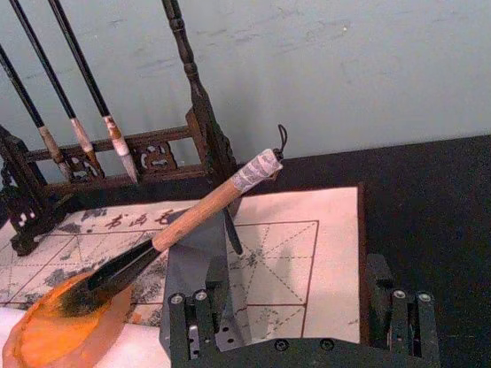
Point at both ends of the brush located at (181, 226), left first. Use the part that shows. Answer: (57, 319) and (280, 152)
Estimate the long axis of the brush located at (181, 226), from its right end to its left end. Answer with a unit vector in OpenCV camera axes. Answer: (-0.76, 0.56, 0.33)
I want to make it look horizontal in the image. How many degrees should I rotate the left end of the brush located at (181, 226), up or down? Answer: Turn it 37 degrees up
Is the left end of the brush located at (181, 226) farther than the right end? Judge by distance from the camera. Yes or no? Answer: Yes
